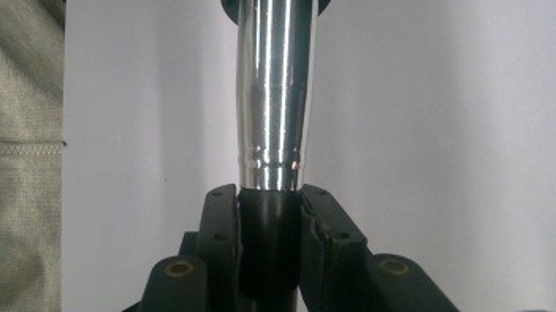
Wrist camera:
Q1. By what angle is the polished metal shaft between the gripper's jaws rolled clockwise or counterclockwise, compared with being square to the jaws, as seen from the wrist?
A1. 2° clockwise

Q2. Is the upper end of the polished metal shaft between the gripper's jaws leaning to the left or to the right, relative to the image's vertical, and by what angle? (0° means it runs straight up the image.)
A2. 3° to the right

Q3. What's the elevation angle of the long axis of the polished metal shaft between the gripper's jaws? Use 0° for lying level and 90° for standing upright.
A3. 21°

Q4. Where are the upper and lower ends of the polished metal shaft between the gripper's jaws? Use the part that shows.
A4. x=280, y=0 and x=269, y=190

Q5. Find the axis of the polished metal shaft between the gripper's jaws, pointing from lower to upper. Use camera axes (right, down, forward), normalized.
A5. (0.06, -0.99, -0.16)

